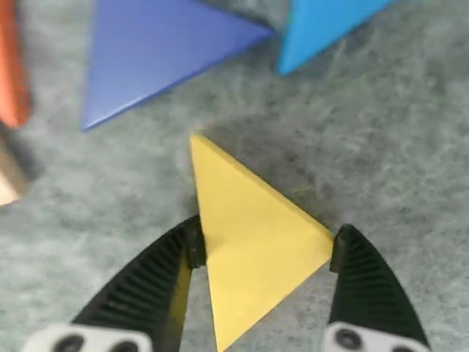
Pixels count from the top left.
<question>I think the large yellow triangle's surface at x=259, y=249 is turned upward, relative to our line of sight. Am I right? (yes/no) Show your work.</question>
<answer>Normal (right, down, forward): (-0.09, 0.38, -0.92)
Result: No.</answer>
